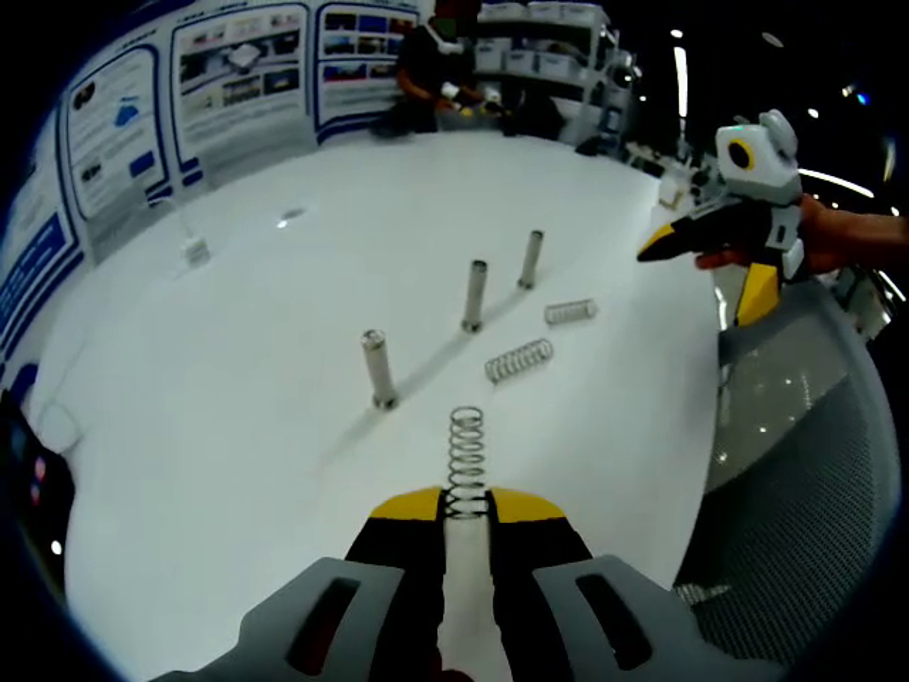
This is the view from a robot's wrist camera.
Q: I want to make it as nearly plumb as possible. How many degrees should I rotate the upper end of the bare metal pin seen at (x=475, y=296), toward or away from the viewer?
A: 0°
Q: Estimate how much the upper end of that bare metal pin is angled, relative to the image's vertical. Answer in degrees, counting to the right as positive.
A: 8
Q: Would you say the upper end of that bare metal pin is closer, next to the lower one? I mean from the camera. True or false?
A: true
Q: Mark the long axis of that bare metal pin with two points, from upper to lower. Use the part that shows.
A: (x=480, y=260) and (x=470, y=332)
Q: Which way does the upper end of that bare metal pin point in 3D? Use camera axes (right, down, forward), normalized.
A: [0.06, -0.69, -0.72]
